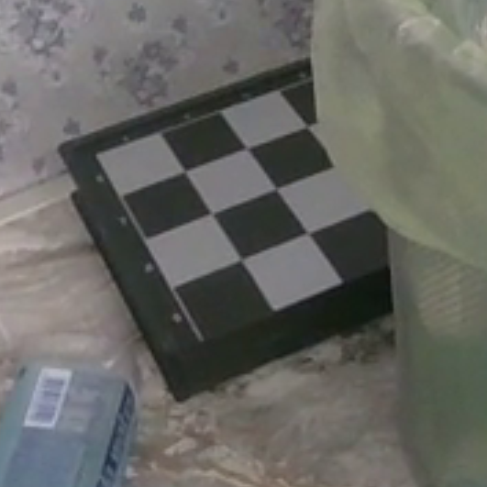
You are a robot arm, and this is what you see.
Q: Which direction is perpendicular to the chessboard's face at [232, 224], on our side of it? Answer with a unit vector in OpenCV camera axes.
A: [-0.09, -0.69, -0.72]
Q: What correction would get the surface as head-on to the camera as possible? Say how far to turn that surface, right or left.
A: turn it 8 deg right
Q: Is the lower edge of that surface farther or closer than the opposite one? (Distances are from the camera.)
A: closer
